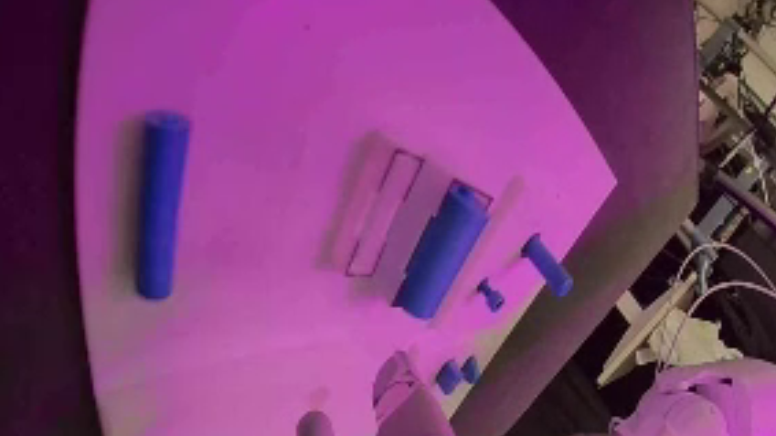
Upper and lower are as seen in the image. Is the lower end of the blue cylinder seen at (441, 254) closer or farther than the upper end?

farther

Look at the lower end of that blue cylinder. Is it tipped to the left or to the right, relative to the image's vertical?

to the left

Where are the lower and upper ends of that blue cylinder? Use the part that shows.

(408, 314) and (474, 193)

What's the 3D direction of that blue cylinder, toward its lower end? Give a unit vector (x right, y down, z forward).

x=-0.42, y=0.81, z=0.40

